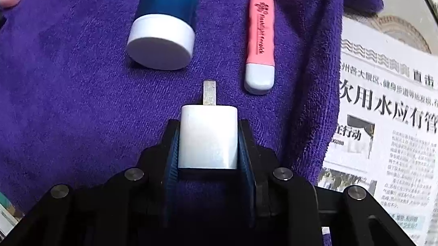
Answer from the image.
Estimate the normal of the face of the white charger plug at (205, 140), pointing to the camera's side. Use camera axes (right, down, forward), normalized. (-0.01, -0.27, -0.96)
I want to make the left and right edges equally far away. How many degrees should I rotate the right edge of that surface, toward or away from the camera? Turn it 4 deg away from the camera.
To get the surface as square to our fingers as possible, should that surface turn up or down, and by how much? Turn it 44 deg down.
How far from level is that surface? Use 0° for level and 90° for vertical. 3 deg.
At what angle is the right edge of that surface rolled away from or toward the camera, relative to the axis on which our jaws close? 3 deg toward.
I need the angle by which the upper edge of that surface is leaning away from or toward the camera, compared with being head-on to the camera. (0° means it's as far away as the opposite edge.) 12 deg away.
